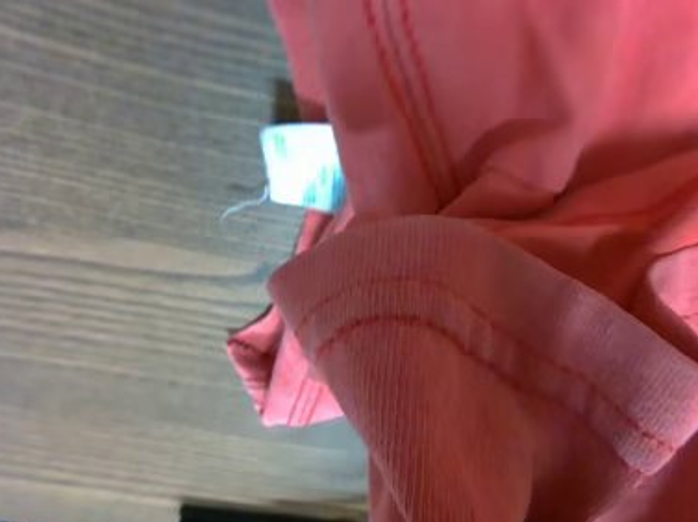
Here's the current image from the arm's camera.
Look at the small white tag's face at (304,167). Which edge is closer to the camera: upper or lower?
The upper edge.

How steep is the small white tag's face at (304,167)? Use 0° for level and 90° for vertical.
6 deg.

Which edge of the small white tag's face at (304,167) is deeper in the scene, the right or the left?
The left edge.

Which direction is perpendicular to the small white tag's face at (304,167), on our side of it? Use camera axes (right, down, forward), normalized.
x=-0.29, y=0.64, z=-0.71

